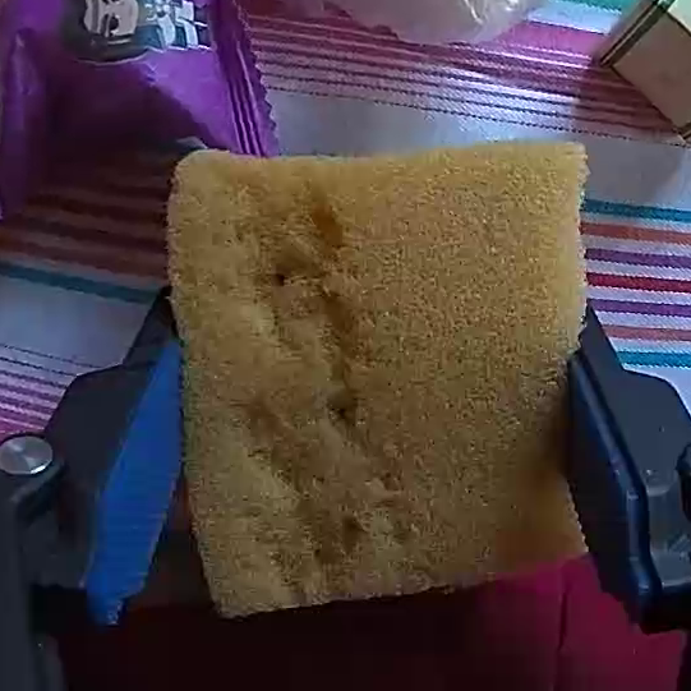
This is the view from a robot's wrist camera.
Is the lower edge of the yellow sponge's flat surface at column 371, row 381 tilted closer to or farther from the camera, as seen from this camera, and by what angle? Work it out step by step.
Normal (right, down, forward): x=-0.04, y=0.08, z=-1.00
Result: 7° farther from the camera
